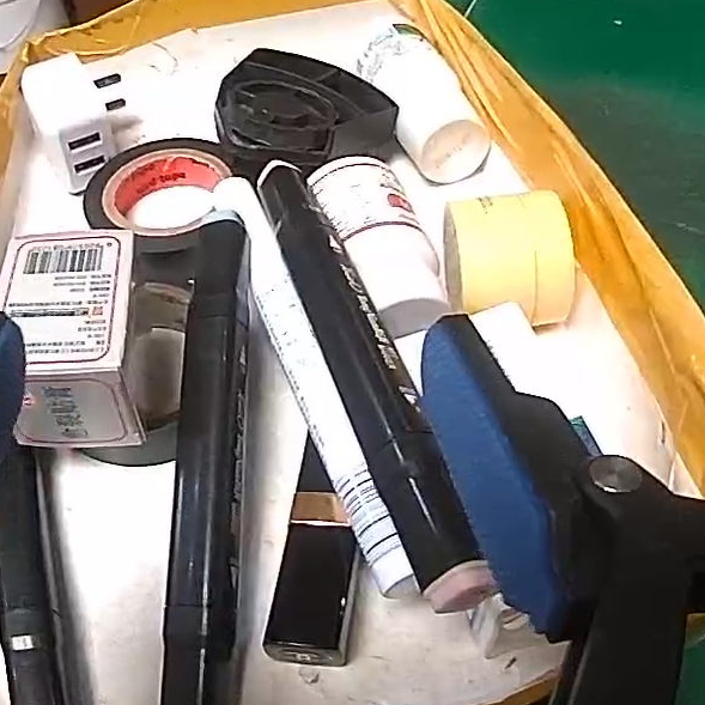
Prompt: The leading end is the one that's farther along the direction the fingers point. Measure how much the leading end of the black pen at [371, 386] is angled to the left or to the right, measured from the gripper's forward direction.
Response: To the left by 9 degrees

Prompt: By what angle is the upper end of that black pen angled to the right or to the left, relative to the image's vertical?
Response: To the left by 23 degrees

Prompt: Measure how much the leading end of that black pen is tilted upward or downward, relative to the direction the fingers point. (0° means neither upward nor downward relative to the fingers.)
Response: Upward by 13 degrees

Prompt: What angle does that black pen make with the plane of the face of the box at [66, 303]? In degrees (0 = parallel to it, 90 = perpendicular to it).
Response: 8 degrees

